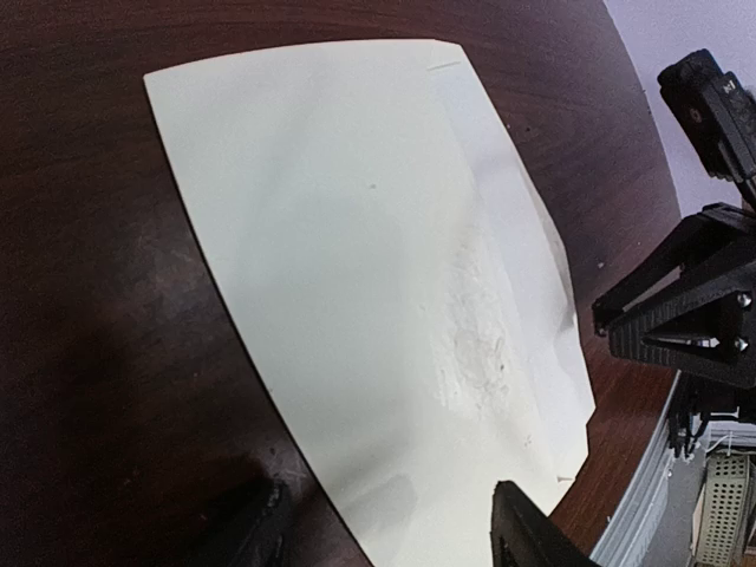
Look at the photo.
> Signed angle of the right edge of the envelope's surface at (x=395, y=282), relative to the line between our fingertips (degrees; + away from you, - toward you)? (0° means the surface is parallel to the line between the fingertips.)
37
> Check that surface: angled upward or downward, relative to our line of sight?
up
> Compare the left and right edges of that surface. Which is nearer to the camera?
left
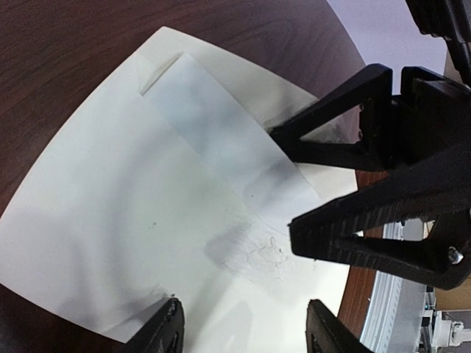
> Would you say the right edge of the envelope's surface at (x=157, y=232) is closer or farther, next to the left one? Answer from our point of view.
farther
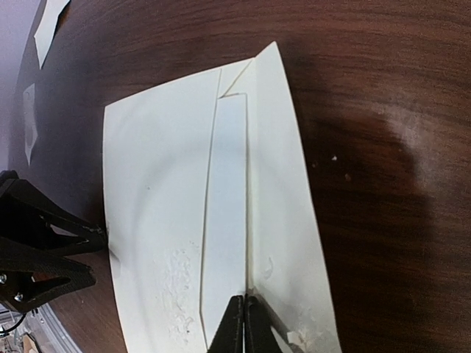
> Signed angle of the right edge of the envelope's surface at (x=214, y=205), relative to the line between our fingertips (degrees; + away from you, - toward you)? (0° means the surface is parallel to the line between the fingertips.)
-30
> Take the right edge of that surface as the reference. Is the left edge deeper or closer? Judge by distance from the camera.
deeper
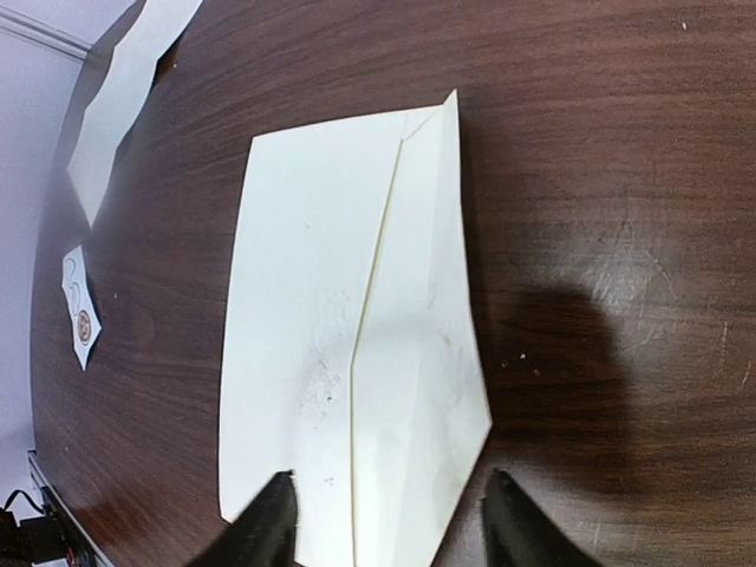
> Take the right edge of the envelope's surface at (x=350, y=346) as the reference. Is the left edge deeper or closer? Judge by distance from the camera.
deeper
